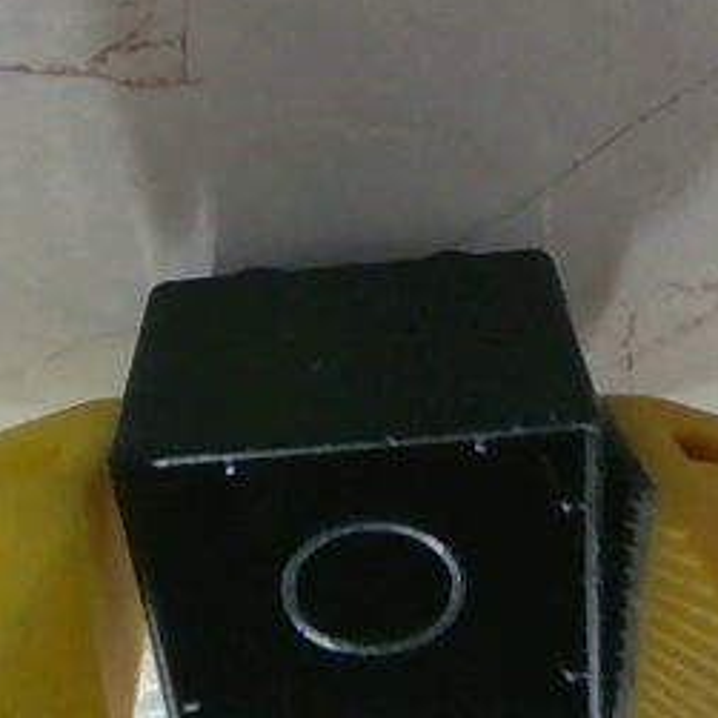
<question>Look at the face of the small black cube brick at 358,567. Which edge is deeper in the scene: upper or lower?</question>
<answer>The lower edge</answer>
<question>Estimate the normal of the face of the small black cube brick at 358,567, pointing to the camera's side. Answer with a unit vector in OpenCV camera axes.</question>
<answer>[0.02, 0.55, -0.84]</answer>
